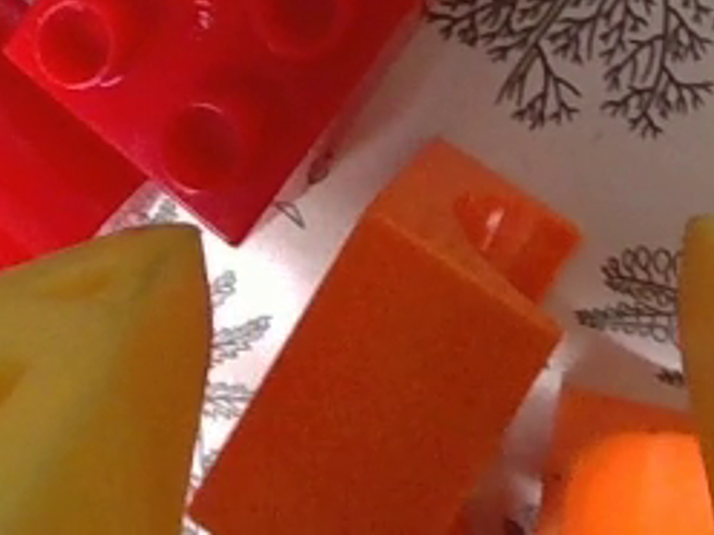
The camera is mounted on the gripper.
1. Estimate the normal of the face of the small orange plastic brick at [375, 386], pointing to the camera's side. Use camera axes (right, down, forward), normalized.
x=-0.25, y=0.28, z=-0.92
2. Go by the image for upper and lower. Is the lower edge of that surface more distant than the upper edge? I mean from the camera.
yes
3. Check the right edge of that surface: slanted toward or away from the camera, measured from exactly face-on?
toward
